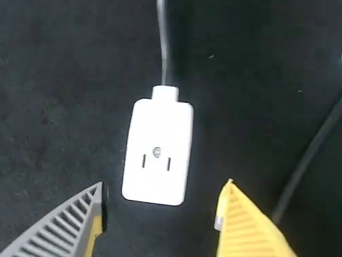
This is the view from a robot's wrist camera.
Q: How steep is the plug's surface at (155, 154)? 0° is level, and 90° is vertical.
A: 3°
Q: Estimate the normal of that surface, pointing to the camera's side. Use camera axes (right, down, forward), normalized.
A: (0.02, -0.08, -1.00)
